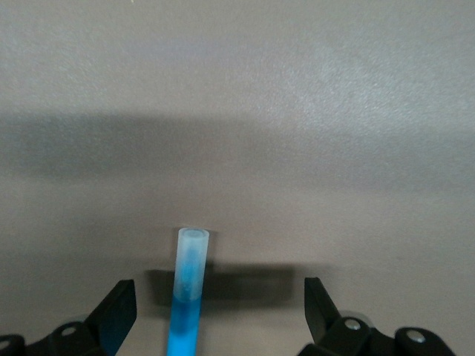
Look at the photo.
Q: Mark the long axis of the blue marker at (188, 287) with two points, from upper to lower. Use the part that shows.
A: (192, 228) and (183, 355)
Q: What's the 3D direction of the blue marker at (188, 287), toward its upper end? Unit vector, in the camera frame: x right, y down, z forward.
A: [0.09, -0.99, -0.11]
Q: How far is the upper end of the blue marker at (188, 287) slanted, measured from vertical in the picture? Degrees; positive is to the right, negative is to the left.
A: 4
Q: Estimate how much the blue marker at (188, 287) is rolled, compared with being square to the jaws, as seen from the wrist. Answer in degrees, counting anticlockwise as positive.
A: -6
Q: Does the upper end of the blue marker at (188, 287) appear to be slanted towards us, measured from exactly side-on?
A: yes
